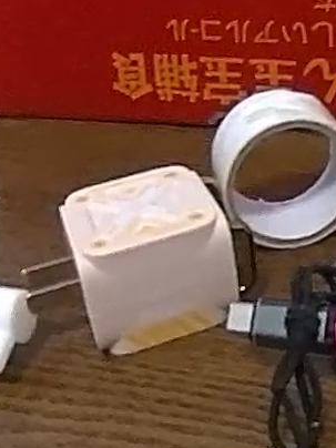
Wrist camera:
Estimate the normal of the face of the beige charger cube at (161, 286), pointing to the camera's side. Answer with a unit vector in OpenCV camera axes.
x=0.25, y=0.44, z=-0.86
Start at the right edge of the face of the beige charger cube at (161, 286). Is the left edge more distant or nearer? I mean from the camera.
Nearer.
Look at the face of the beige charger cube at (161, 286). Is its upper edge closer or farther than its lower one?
Closer.
